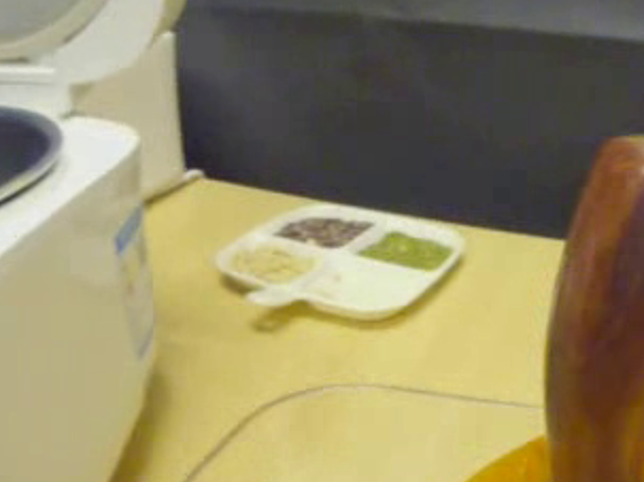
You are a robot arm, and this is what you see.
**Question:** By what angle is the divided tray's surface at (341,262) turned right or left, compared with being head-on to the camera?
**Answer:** 1° left

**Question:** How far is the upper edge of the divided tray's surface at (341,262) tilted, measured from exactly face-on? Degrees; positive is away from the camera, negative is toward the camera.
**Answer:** 63

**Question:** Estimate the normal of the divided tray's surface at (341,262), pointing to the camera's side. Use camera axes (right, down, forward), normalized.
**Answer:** (-0.02, -0.90, -0.43)

